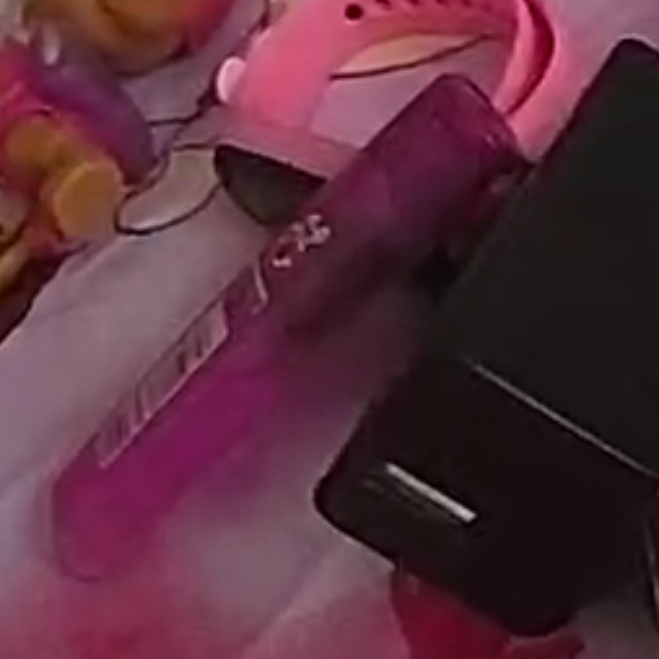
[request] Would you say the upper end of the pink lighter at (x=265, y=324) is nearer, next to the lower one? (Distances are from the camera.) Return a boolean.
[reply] True
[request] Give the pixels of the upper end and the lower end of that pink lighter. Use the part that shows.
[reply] (x=487, y=95) and (x=56, y=562)
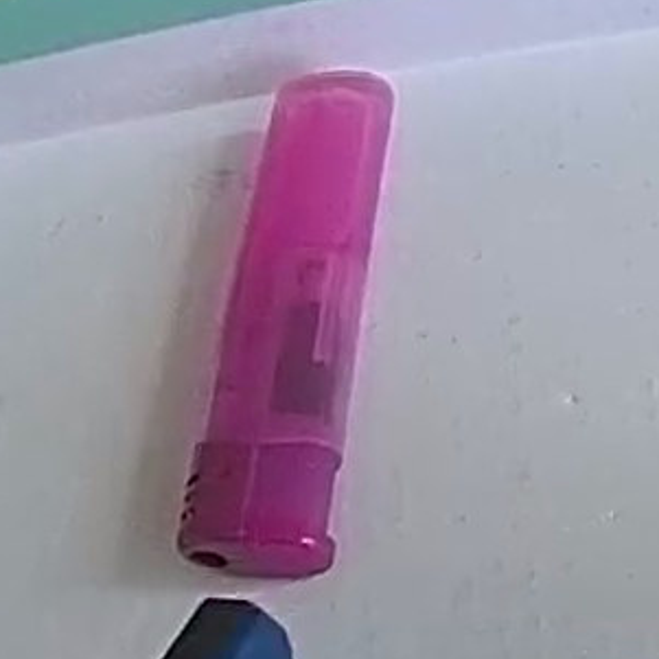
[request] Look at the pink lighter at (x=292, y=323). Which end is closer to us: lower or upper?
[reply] The lower end.
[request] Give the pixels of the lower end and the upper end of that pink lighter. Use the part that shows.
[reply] (x=251, y=580) and (x=343, y=67)
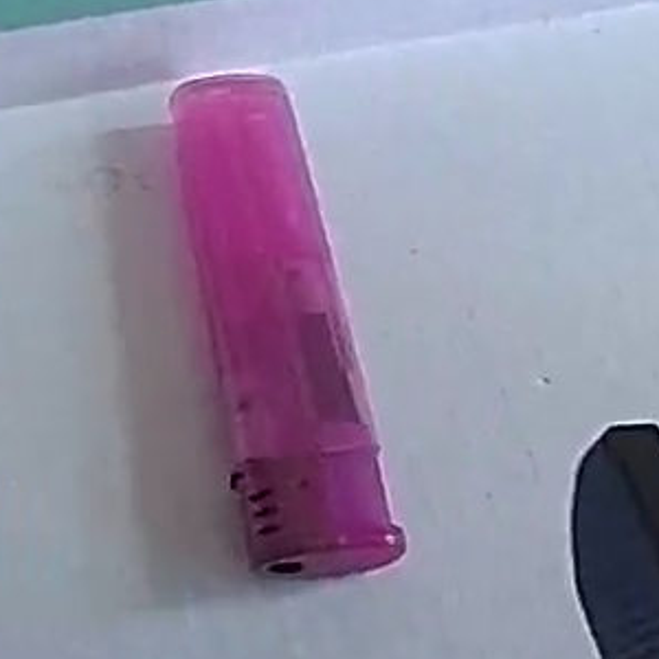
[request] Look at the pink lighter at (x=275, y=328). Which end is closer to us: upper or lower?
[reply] The lower end.
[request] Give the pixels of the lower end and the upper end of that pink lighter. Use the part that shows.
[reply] (x=326, y=582) and (x=223, y=72)
